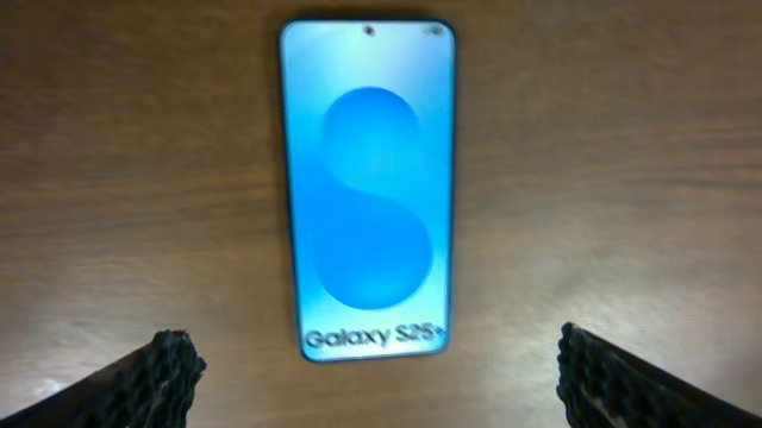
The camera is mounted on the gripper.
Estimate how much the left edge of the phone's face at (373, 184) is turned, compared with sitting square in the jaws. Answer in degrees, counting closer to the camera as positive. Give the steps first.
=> Normal (right, down, forward): [0.10, 0.22, -0.97]
Line between the fingertips: [1.00, 0.01, 0.00]
Result: 6
